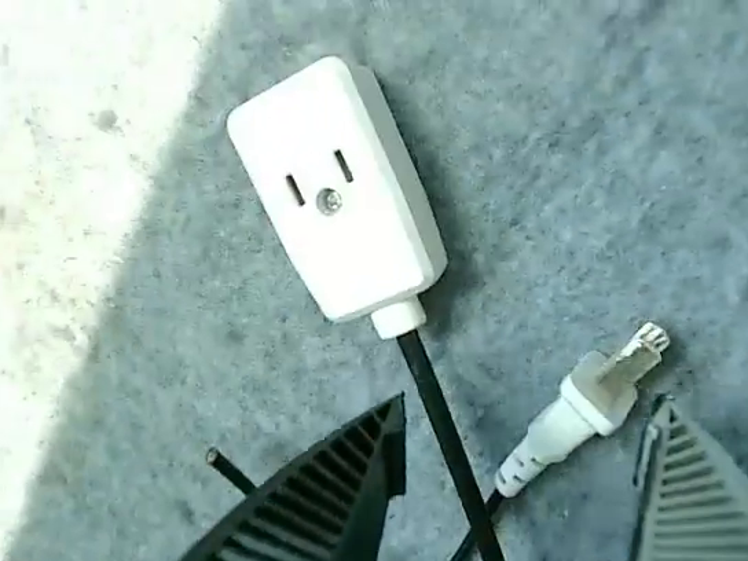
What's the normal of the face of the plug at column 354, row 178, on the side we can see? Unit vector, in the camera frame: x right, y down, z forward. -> [-0.31, 0.24, -0.92]
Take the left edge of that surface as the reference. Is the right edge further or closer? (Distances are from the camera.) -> closer
